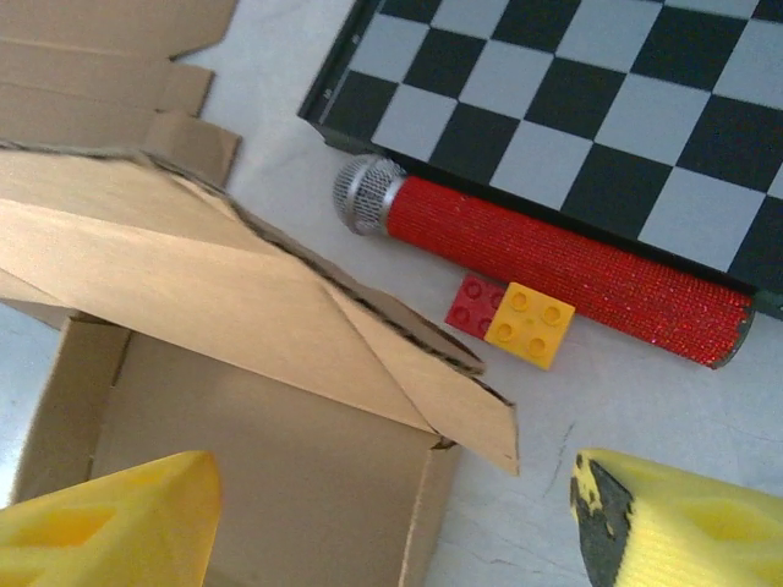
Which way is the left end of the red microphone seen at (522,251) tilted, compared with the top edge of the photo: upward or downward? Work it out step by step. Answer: Ends: left (335,181); right (745,335)
Result: Up.
